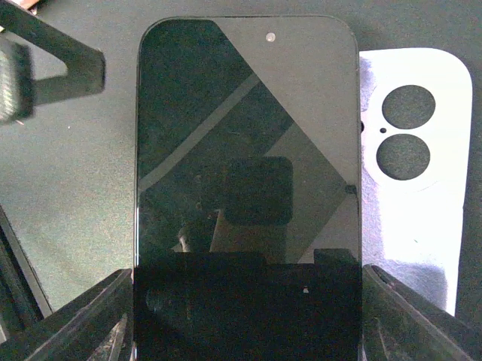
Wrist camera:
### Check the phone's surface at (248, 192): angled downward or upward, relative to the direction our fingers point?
upward

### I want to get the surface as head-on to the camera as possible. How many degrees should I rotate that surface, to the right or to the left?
turn it 2° to the right

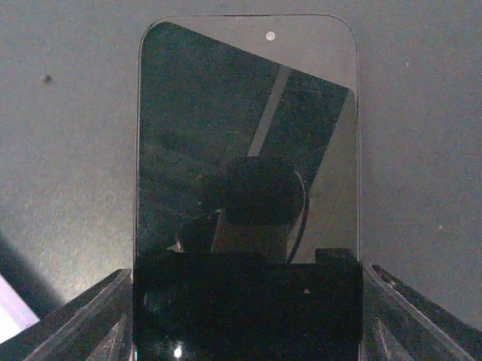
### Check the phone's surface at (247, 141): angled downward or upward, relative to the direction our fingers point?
upward

